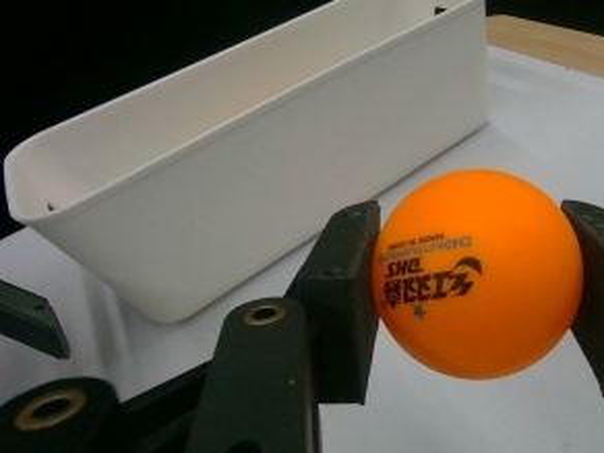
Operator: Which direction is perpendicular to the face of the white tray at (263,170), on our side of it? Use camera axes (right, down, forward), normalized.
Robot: (0.44, 0.48, -0.76)
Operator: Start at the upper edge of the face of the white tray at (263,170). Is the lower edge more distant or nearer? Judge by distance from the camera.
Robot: more distant
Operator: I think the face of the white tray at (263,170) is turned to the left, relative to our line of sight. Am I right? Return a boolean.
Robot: false
